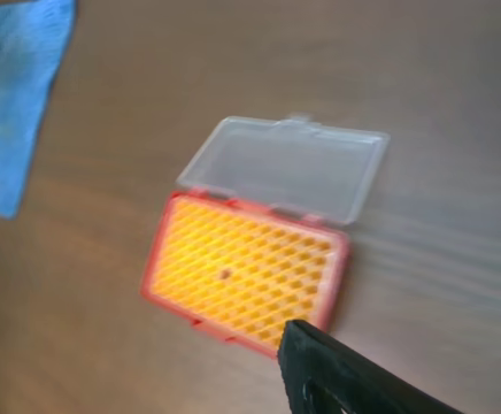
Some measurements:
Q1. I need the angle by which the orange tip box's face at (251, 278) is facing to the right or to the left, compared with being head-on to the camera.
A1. to the left by 18°

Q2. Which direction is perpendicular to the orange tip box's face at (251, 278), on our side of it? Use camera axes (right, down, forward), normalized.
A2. (-0.31, -0.16, -0.94)

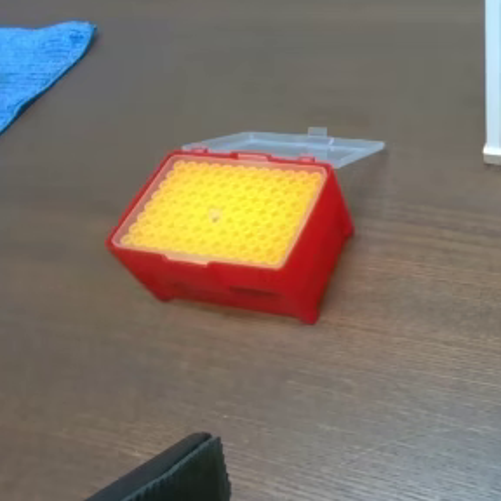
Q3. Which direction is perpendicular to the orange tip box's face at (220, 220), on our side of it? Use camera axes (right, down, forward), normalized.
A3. (-0.37, -0.61, -0.70)

